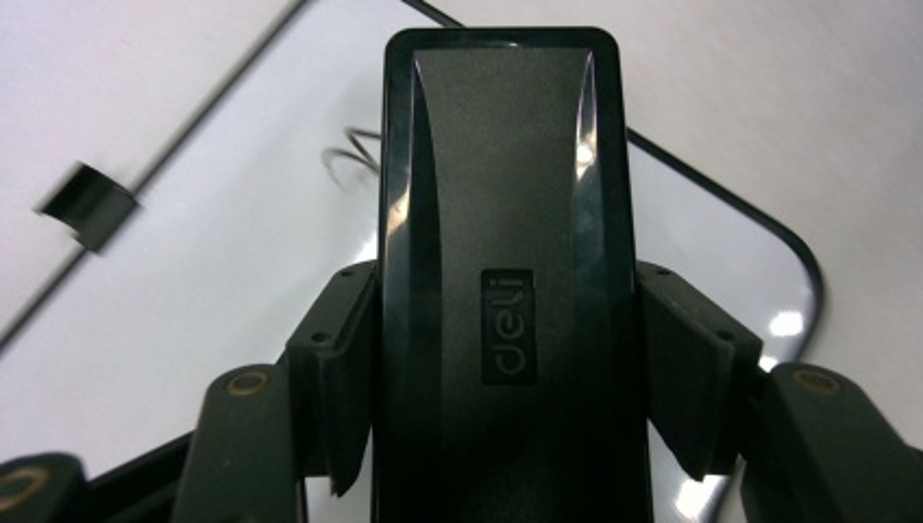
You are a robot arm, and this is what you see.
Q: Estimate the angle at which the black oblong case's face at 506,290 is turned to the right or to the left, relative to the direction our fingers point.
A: 1 degree left
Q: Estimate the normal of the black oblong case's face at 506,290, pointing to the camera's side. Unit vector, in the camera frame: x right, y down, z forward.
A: [-0.01, -0.16, -0.99]
